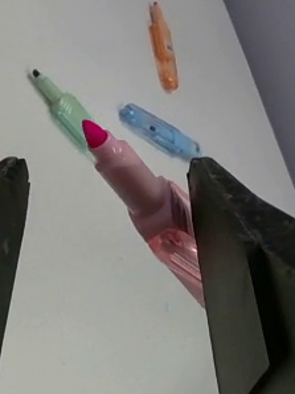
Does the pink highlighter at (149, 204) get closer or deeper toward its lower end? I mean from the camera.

deeper

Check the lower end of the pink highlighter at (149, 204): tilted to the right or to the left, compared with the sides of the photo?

to the right

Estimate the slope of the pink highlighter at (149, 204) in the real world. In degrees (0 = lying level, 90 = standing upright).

9°

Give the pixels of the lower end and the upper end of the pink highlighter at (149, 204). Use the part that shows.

(214, 296) and (88, 117)

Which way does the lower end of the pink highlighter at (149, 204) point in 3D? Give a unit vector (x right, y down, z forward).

x=0.48, y=0.68, z=0.56

